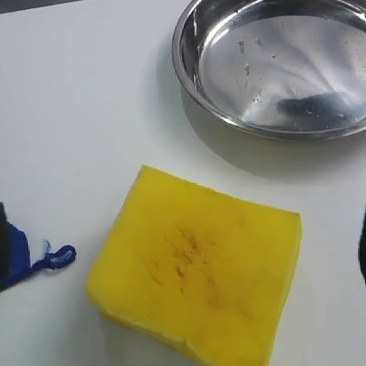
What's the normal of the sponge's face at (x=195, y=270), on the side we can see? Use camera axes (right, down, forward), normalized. (-0.13, -0.48, -0.87)
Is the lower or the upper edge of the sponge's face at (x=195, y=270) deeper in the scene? Upper
